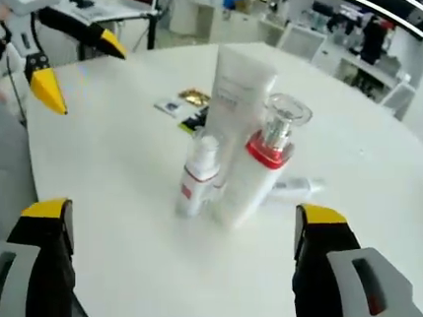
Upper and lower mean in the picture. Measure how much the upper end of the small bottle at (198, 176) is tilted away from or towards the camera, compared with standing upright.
away from the camera by 5°
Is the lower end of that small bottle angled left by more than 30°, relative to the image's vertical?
no
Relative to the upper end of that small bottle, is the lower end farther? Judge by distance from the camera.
yes
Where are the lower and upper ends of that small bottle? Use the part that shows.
(185, 216) and (210, 135)
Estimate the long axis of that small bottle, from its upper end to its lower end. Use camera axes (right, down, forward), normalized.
(-0.23, 0.73, 0.64)
